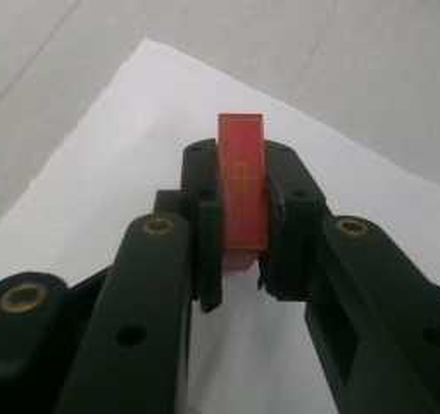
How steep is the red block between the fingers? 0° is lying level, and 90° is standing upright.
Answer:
7 degrees
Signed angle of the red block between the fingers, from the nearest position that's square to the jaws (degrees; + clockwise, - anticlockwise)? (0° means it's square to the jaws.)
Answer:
-2
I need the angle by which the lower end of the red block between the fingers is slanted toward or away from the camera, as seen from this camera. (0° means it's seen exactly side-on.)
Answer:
12 degrees toward the camera
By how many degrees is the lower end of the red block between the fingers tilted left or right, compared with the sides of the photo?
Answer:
3 degrees right
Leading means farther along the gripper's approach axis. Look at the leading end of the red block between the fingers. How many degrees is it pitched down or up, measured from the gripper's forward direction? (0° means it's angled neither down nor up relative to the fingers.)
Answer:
63 degrees up
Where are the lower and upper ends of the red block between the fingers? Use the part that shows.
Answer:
(246, 269) and (238, 113)
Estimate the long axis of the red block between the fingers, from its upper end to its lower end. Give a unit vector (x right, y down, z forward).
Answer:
x=0.04, y=0.98, z=-0.17
